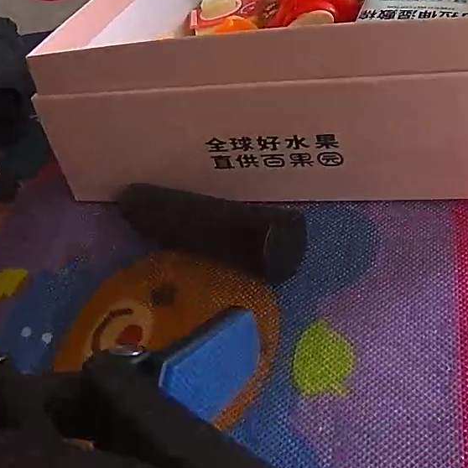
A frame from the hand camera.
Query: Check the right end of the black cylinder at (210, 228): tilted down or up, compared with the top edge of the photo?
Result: down
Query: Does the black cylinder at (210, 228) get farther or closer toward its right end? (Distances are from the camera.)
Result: closer
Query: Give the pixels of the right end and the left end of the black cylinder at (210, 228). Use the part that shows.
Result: (304, 253) and (116, 201)
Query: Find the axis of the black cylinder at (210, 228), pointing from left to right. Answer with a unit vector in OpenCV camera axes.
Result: [0.73, 0.18, -0.66]
